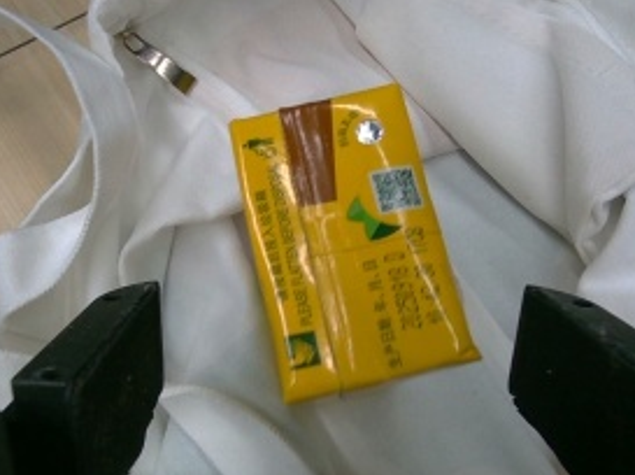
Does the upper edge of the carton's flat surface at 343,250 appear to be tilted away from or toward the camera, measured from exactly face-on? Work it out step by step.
Normal (right, down, forward): [0.02, -0.29, -0.96]
Result: Away
